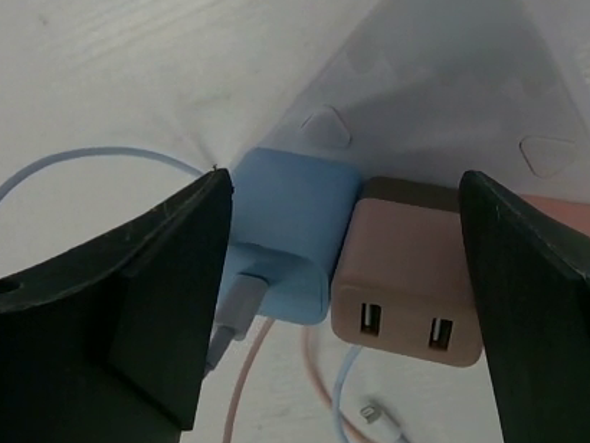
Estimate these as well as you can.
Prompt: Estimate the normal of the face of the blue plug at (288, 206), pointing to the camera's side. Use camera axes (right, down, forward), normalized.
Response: x=0.05, y=-0.71, z=-0.70

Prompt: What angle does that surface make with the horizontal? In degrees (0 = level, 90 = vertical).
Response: 77 deg.

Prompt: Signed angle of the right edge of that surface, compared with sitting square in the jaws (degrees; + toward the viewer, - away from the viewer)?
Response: -7

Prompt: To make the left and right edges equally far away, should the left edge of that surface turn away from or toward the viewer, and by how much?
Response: Turn it 4 deg away from the viewer.

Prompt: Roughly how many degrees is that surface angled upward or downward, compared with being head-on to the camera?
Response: 47 deg upward.

